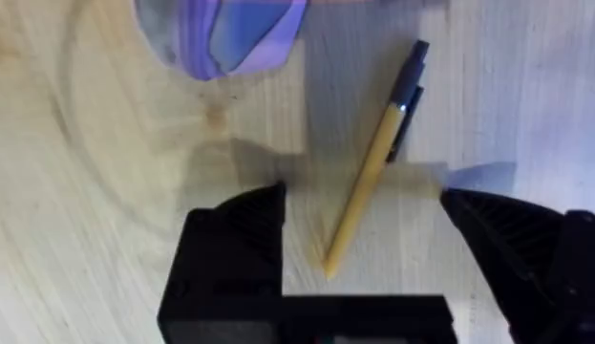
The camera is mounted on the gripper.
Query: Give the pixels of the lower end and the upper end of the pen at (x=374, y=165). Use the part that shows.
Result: (x=324, y=276) and (x=430, y=43)
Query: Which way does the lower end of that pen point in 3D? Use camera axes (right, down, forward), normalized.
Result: (-0.33, 0.89, 0.32)
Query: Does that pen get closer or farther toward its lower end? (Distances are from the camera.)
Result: Farther.
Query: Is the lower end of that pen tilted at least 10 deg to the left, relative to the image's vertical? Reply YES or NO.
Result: YES
